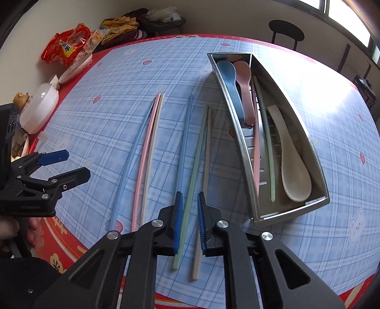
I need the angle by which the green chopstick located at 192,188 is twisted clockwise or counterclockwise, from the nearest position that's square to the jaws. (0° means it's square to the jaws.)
13 degrees CW

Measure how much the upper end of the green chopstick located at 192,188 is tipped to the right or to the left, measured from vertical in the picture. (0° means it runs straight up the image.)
11 degrees right

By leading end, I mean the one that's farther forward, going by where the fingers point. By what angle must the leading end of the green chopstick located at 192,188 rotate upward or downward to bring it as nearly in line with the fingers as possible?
Turn it 52 degrees down

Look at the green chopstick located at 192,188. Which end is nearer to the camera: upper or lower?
Lower

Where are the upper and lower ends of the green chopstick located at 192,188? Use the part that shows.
206,105 and 175,269

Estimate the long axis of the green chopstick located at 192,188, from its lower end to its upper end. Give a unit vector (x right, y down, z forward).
(0.18, -0.89, 0.41)

